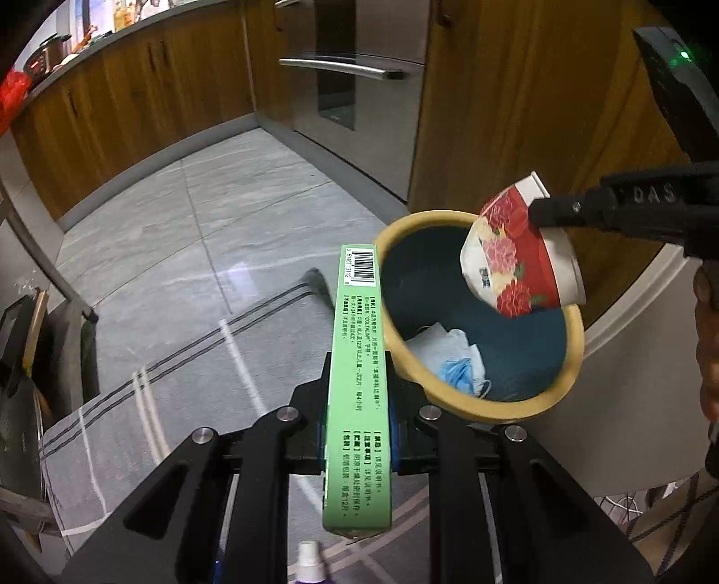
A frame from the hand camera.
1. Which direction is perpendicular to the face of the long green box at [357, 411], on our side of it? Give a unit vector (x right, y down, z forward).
x=0.03, y=-0.71, z=-0.70
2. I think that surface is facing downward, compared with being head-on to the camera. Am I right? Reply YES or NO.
NO
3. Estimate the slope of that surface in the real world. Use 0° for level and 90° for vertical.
9°
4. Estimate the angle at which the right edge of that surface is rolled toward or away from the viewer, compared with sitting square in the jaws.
away by 1°
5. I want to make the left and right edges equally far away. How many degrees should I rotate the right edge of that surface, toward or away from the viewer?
turn it toward the viewer by 2°
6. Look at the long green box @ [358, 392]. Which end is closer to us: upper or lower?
lower
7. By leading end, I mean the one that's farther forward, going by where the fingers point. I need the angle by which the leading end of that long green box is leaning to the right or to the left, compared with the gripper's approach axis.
right by 1°
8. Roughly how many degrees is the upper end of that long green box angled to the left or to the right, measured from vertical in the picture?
right by 1°
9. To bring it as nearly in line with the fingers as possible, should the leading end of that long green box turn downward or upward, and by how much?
turn it down by 30°
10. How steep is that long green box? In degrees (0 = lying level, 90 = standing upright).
9°
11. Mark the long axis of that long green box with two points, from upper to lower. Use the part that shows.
[360, 244] and [356, 537]
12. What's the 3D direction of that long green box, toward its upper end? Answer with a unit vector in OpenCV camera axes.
x=0.01, y=-0.70, z=0.71
